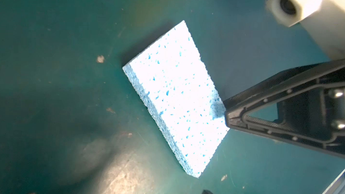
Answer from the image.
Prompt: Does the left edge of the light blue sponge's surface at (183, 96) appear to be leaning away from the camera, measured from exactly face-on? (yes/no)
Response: no

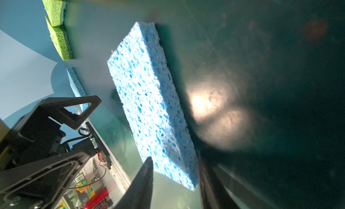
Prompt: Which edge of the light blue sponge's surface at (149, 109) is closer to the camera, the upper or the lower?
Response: upper

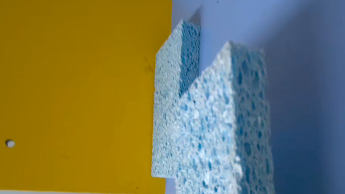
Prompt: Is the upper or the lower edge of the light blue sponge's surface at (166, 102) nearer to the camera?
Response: lower

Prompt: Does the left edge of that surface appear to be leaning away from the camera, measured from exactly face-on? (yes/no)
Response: yes

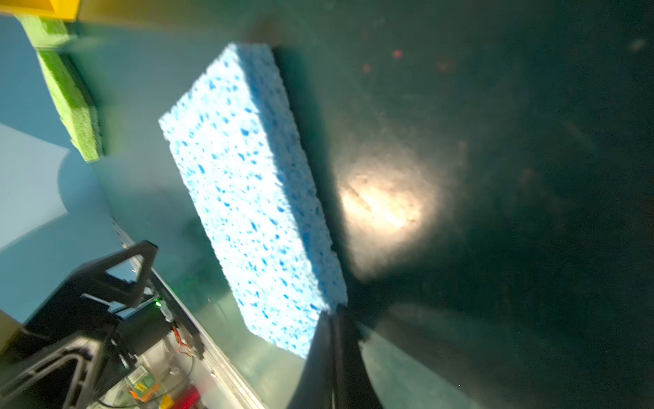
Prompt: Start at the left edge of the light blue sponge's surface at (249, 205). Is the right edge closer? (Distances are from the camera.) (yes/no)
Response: yes

